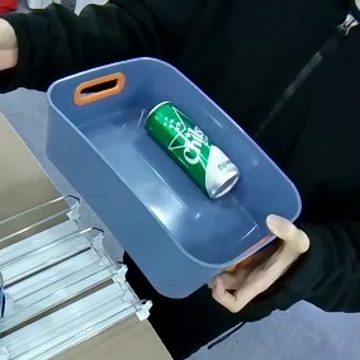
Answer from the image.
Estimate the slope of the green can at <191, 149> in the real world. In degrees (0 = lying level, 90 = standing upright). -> 0°
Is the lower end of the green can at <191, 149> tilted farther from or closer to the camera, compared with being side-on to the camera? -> Closer
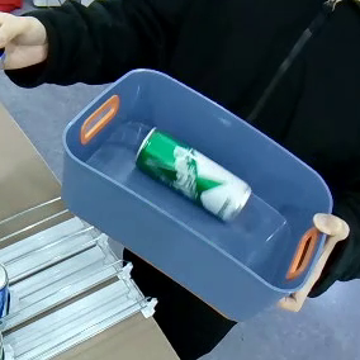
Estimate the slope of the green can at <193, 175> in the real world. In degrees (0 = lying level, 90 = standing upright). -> 0°
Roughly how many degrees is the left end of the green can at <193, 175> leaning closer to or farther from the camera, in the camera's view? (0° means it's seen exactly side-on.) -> Farther by 4°
